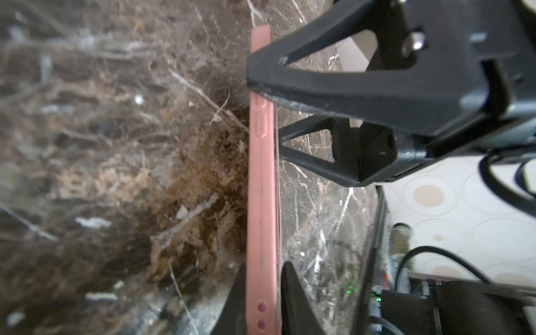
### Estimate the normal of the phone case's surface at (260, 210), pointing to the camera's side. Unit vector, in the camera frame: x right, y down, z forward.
(-0.05, -0.31, -0.95)

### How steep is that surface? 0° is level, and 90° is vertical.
52°.

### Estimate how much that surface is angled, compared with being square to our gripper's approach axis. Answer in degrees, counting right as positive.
-6

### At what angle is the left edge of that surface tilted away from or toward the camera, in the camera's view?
5° away from the camera.

